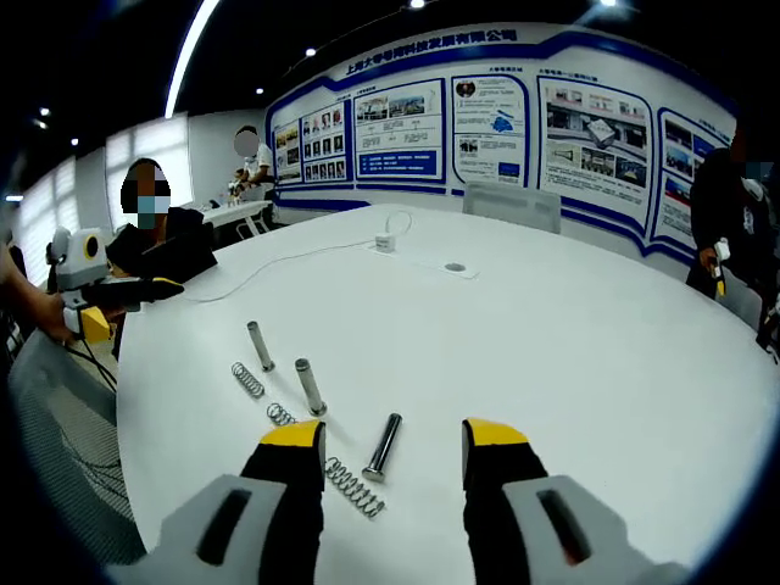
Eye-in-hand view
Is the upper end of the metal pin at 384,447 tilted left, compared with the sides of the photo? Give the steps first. Ends: upper 397,413; lower 370,480
Result: No.
